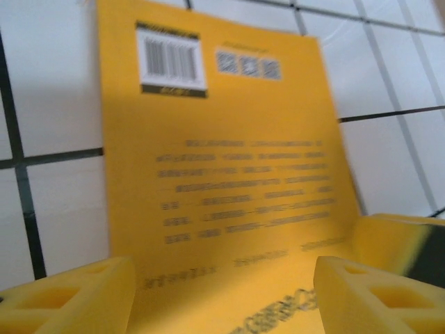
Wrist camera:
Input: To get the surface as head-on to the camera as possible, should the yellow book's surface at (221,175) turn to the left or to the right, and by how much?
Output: Turn it 28 degrees to the left
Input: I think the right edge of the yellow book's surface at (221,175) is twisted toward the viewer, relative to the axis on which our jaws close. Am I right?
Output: No
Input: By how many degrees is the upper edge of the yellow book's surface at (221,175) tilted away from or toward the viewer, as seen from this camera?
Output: 14 degrees away from the viewer
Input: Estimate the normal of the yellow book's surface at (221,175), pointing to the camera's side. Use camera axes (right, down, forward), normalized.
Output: (0.46, -0.25, -0.85)
